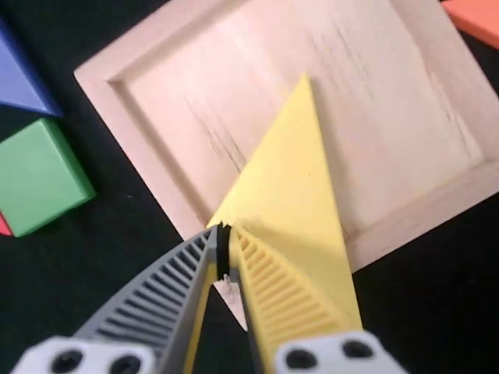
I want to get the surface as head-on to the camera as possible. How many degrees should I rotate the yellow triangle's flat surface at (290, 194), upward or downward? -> Turn it down by 1 deg.
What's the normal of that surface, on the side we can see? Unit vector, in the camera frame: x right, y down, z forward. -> [-0.16, -0.04, -0.99]
